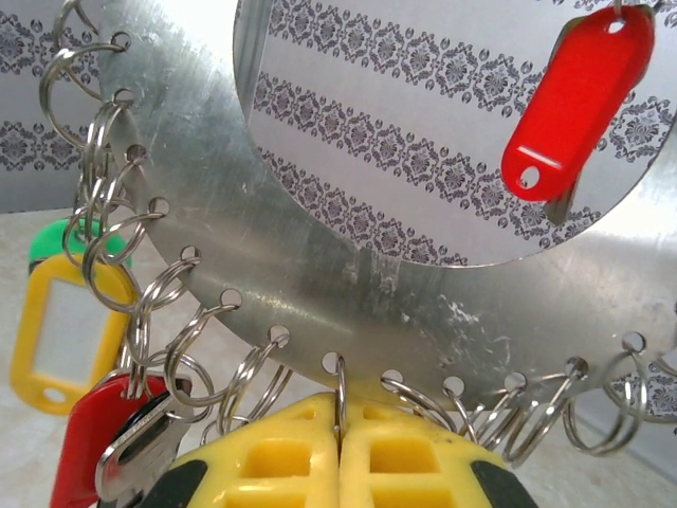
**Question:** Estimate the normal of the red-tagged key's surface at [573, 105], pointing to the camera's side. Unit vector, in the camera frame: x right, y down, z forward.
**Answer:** [-0.67, 0.29, -0.68]

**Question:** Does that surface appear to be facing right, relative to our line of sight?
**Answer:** No

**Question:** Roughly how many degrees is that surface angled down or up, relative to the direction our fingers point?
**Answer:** 2 deg up

